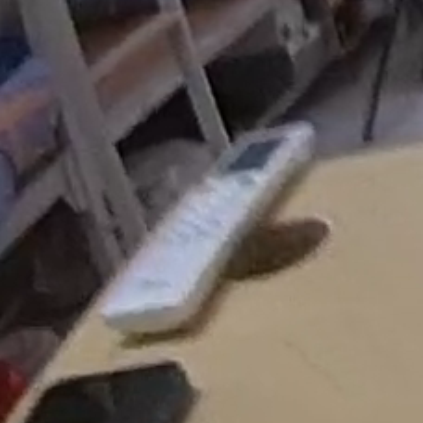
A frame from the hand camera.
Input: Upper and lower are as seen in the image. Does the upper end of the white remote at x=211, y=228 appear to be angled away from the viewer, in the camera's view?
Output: Yes.
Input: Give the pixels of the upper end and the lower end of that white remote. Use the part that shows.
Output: x=306, y=122 and x=121, y=338
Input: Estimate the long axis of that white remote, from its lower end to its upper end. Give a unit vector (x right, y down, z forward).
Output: [0.46, -0.46, 0.76]
